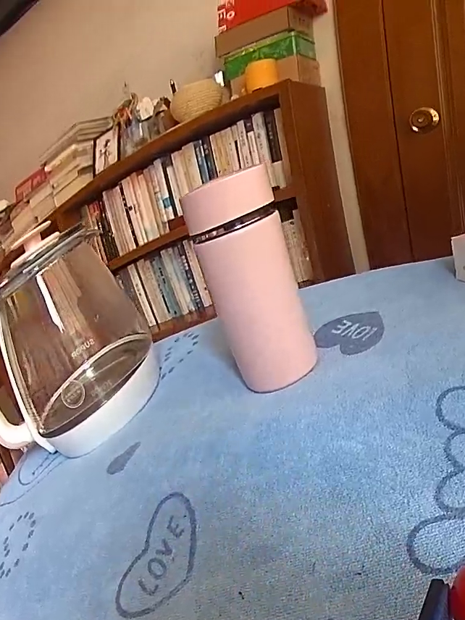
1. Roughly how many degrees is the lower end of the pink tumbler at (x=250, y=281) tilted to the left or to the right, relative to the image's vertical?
Right by 19 degrees
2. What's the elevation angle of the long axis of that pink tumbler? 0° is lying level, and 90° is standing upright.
89 degrees
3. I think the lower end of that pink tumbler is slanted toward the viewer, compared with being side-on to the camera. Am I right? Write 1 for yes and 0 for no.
0
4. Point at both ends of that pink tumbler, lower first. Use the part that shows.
(x=290, y=384) and (x=219, y=177)
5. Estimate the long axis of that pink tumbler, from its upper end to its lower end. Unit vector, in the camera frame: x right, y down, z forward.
(0.39, 0.88, 0.28)
